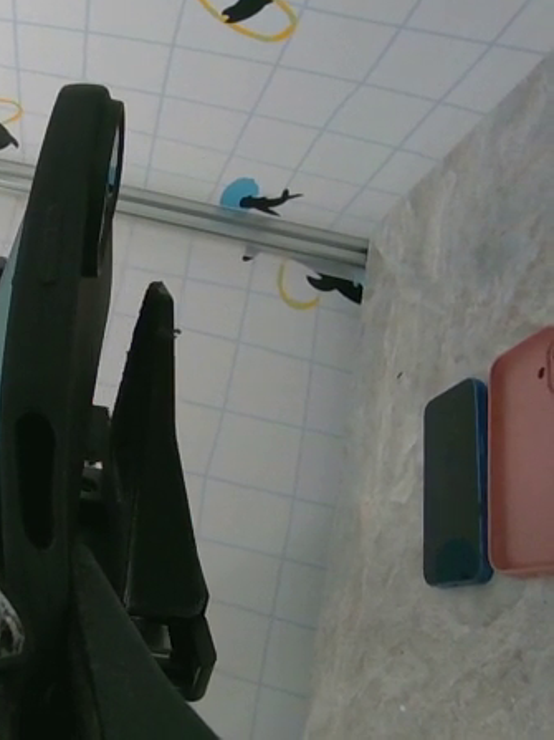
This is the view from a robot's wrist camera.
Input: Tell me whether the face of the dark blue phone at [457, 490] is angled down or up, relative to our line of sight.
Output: up
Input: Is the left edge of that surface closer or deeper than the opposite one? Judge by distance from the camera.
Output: deeper
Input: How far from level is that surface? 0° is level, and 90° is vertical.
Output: 1 deg
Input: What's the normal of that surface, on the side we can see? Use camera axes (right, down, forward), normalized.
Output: x=-0.94, y=-0.22, z=-0.26
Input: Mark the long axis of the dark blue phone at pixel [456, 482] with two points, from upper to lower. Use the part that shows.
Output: [455, 379] and [458, 590]
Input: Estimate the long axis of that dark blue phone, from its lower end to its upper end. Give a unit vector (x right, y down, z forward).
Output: x=0.10, y=-0.90, z=0.42
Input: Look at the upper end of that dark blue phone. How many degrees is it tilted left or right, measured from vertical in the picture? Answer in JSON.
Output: {"direction": "left", "degrees": 1}
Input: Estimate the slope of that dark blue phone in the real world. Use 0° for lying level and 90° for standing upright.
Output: 1 deg
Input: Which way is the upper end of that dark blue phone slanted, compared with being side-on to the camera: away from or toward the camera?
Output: away
